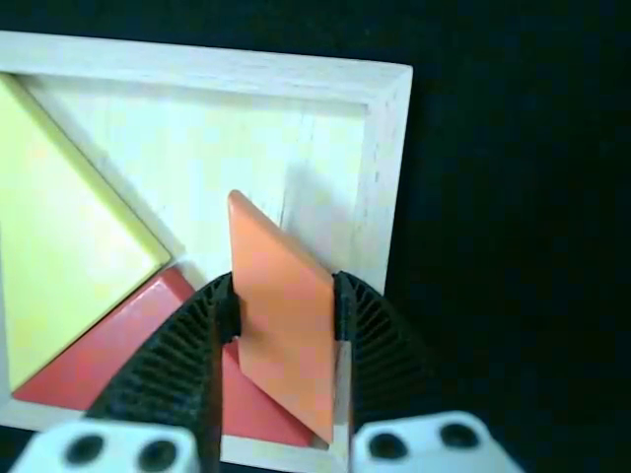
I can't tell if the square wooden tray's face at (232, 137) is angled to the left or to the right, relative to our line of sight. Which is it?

Left.

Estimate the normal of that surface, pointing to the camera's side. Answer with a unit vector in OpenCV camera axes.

[-0.11, 0.24, -0.96]

